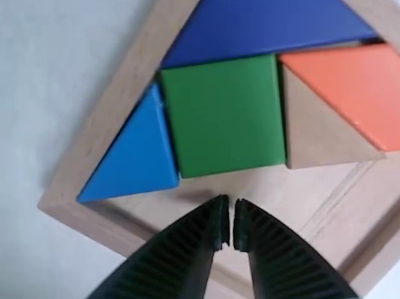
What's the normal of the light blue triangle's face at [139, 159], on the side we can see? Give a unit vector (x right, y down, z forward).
(-0.10, 0.21, -0.97)
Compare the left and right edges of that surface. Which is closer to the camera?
the right edge
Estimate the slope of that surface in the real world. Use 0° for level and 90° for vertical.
3°
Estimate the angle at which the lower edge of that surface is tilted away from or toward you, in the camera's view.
away from me by 15°
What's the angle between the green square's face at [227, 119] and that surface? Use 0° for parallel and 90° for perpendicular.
1°
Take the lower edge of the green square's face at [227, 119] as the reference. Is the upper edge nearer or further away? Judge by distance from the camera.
nearer
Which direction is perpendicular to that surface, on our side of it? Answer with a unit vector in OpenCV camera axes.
(-0.08, 0.23, -0.97)
